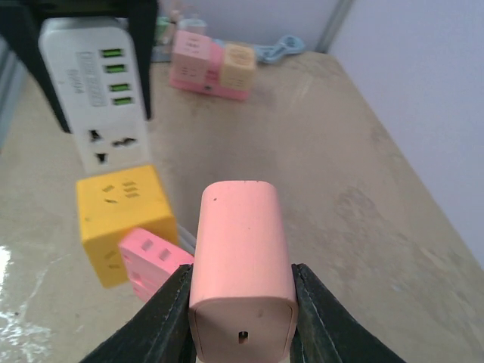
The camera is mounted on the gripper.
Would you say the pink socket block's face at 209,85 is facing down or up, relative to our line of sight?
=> down
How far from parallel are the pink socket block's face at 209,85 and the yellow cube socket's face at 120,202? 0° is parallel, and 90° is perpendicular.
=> 73°
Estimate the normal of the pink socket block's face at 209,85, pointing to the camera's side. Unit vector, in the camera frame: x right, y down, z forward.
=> (-0.03, 0.85, -0.53)
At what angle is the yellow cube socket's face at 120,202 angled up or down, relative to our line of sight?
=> 46° up
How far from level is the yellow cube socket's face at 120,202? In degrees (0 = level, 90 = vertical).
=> 16°
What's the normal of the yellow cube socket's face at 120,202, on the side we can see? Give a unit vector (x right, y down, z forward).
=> (0.06, -0.75, -0.66)
